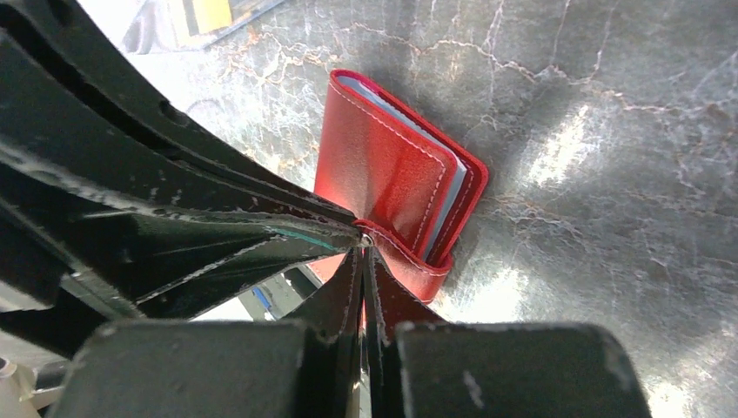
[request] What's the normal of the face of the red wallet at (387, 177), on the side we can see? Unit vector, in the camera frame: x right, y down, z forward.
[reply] [-0.73, 0.25, -0.64]
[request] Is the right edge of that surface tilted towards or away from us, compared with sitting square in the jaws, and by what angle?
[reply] towards us by 47°
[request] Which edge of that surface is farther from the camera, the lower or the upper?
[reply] the lower edge
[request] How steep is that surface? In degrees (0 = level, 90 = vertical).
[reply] 5°
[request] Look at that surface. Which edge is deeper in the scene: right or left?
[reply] the left edge
